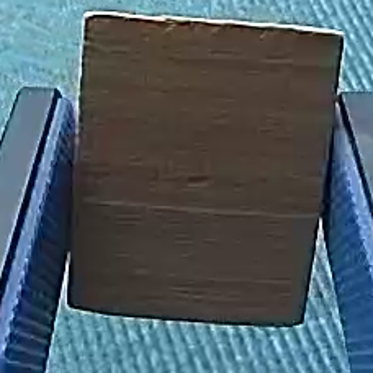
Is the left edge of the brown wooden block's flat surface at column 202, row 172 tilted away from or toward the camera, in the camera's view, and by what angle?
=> 1° away.
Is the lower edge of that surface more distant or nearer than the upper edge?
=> More distant.
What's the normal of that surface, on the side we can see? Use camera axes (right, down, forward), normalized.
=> (-0.04, 0.38, -0.92)
